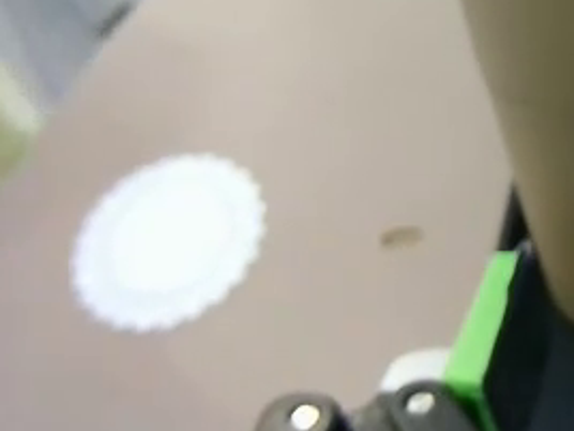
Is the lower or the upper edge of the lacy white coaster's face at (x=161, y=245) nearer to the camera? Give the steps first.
Normal (right, down, forward): x=-0.34, y=-0.64, z=-0.69
Result: Lower.

